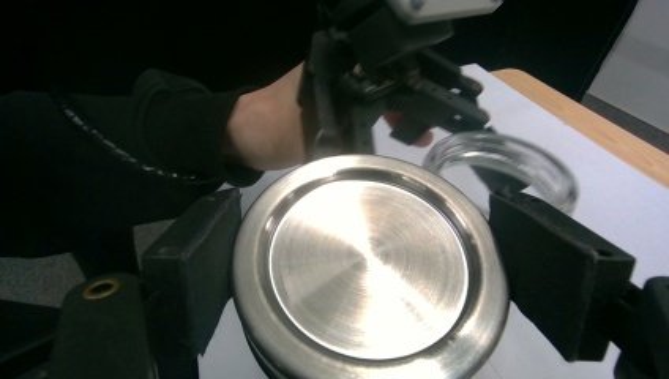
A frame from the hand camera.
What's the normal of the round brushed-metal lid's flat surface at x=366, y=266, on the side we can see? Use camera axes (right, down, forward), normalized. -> x=0.05, y=-0.56, z=-0.83
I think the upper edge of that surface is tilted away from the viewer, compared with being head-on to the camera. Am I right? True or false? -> true
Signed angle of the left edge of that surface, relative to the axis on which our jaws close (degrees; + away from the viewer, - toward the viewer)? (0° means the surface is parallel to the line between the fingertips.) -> -3
